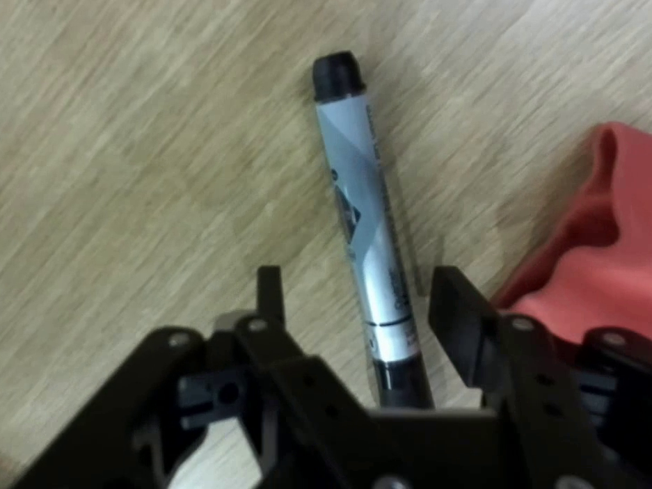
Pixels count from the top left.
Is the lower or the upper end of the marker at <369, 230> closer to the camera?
Upper.
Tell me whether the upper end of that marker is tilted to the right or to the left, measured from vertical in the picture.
Left.
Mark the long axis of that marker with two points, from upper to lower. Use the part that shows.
<331, 53> and <406, 411>
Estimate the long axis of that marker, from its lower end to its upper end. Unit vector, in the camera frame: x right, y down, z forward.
[-0.22, -0.93, -0.29]
